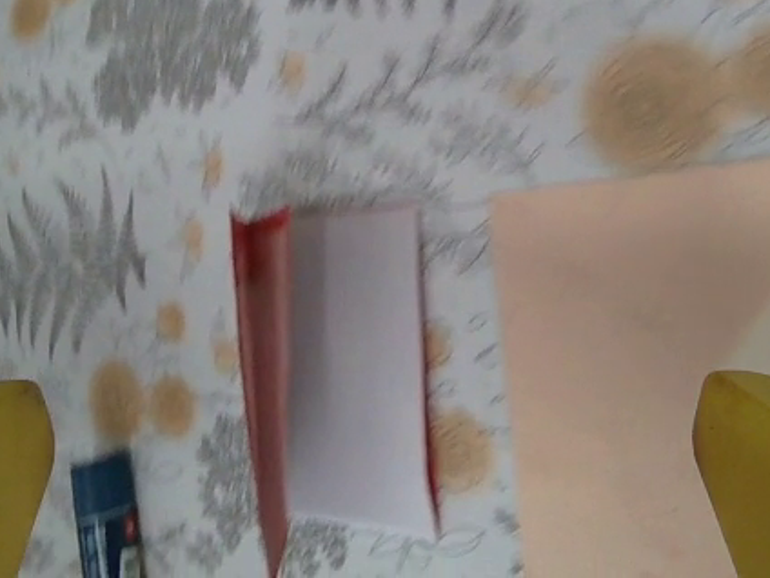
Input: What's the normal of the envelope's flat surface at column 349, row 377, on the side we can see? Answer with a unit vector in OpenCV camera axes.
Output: x=-0.51, y=0.07, z=-0.86
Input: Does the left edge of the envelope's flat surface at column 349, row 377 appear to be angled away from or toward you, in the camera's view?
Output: Away from me
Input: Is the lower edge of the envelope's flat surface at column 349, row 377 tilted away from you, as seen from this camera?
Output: Yes
